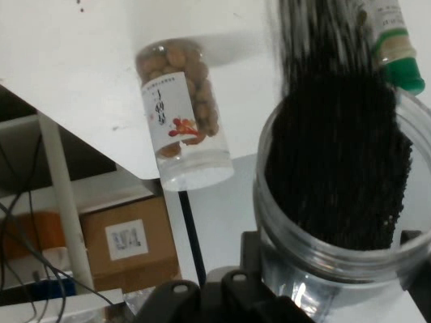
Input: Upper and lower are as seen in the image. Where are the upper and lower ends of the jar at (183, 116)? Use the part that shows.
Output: (167, 39) and (199, 187)
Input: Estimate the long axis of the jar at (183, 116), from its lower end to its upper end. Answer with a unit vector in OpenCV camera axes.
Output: (-0.20, -0.95, 0.24)
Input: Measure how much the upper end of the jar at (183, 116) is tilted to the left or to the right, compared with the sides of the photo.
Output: 12° left.
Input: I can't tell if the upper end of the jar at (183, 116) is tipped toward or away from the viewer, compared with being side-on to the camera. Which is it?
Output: Away.
